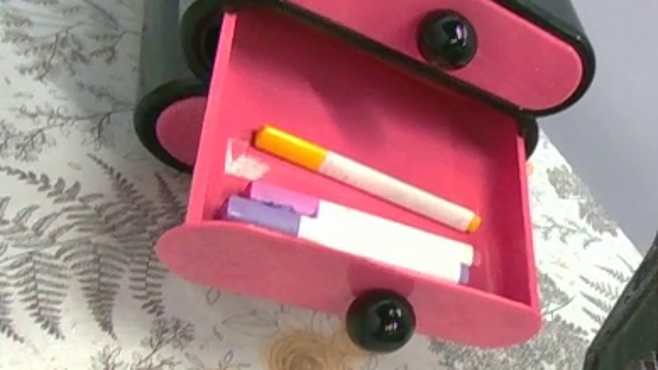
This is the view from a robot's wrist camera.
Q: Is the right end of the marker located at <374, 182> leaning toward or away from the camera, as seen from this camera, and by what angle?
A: 19° away
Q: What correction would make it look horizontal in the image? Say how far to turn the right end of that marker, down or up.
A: turn it 22° up
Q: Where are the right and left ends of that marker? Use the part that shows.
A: <479, 226> and <256, 134>
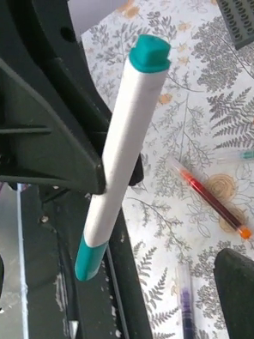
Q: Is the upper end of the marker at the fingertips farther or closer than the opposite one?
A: closer
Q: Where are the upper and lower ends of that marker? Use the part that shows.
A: <156, 37> and <83, 280>
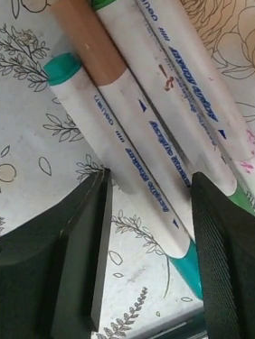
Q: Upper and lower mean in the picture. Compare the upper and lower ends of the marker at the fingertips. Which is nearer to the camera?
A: upper
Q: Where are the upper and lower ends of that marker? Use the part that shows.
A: <54, 57> and <209, 293>
